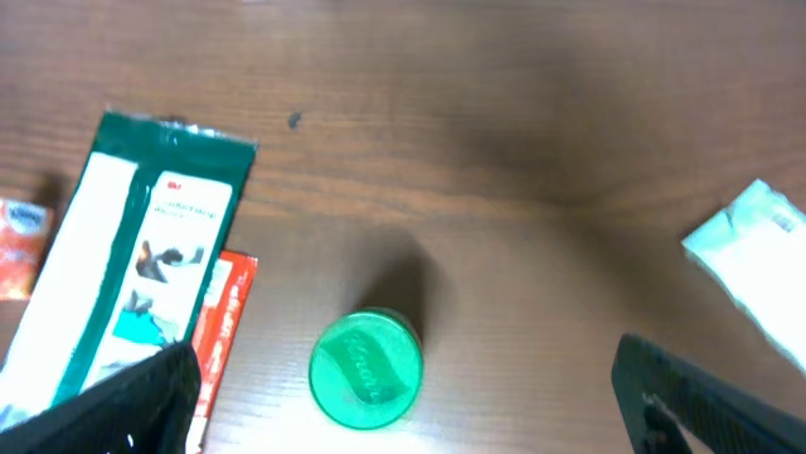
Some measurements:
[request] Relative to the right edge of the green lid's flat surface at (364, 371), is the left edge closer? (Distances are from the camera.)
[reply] No.
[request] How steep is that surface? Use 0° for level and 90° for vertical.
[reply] 5 degrees.
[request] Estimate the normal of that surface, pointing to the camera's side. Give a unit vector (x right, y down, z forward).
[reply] (-0.10, -0.14, -0.99)
